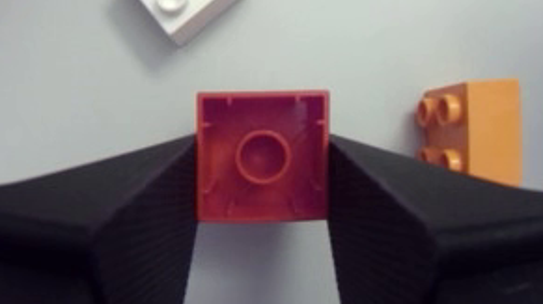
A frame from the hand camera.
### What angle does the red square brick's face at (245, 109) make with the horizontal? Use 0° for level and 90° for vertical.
1 degree

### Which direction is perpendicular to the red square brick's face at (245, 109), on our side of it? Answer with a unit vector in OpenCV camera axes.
[0.05, 0.08, -1.00]

